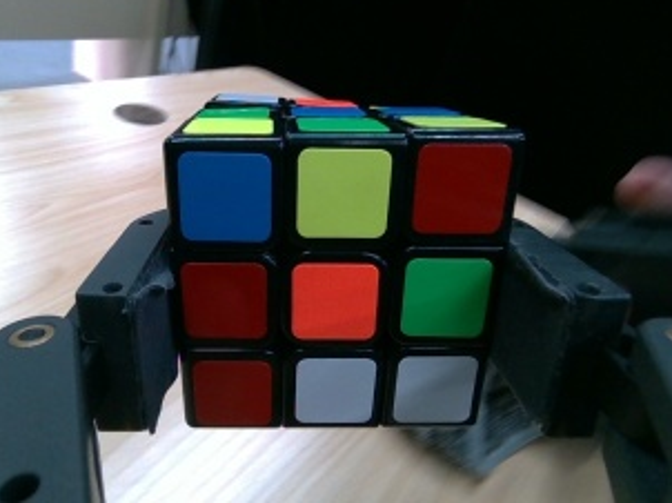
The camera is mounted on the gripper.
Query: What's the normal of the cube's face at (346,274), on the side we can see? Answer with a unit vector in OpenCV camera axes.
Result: x=0.09, y=0.35, z=-0.93
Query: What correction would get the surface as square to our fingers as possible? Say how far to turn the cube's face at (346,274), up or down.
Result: turn it up by 1 degree
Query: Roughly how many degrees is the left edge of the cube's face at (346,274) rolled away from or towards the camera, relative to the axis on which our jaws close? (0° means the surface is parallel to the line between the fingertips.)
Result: away by 2 degrees
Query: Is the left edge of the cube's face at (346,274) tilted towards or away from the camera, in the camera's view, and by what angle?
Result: towards by 7 degrees
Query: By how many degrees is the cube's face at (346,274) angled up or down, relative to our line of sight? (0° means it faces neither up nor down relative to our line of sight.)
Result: down by 24 degrees
